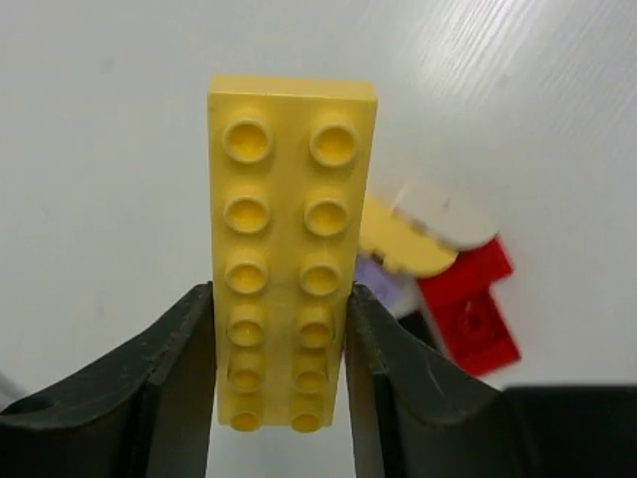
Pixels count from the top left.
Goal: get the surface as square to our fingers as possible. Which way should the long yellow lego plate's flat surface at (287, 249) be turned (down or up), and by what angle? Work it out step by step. Normal (right, down, forward): x=0.06, y=0.54, z=-0.84
Fingers: x=-0.02, y=-0.77, z=0.63
Result: Turn it 18 degrees down
